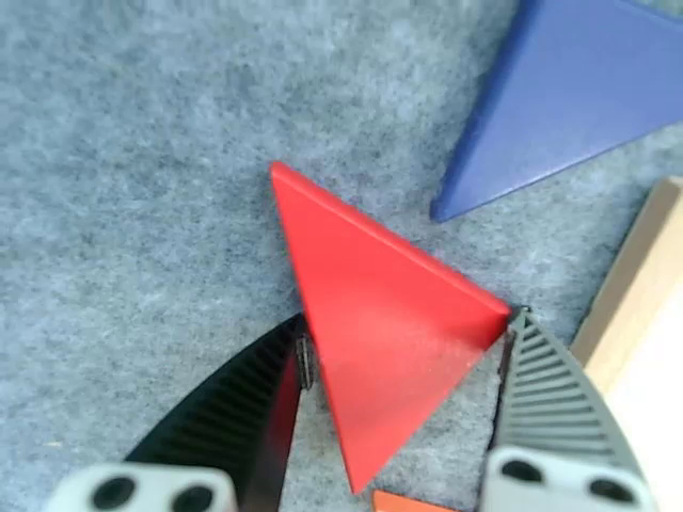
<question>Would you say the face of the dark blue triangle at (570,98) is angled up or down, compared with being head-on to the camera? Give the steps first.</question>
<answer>Normal (right, down, forward): [-0.01, 0.53, -0.85]
Result: down</answer>
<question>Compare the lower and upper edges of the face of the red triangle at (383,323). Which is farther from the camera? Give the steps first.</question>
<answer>Normal (right, down, forward): [0.06, 0.46, -0.88]
Result: lower</answer>
